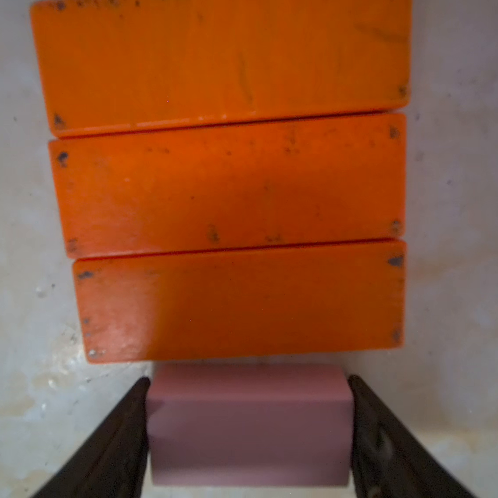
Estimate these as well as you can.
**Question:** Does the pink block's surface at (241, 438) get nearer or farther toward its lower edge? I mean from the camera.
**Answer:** farther

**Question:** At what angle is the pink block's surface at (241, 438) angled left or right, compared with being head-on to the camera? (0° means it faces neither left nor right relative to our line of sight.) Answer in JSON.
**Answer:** {"direction": "left", "degrees": 2}

